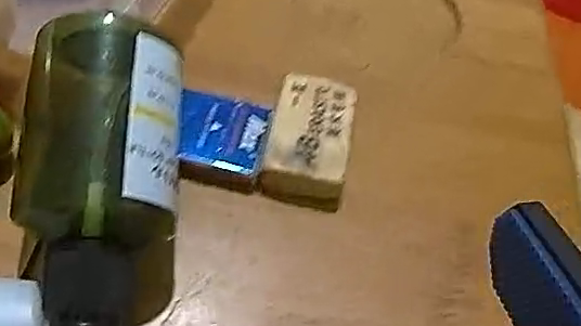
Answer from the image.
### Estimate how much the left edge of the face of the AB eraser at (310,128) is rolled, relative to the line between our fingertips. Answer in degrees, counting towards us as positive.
3

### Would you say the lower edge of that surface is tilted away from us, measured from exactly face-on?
no

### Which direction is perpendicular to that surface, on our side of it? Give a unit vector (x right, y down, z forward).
(0.13, -0.59, -0.80)

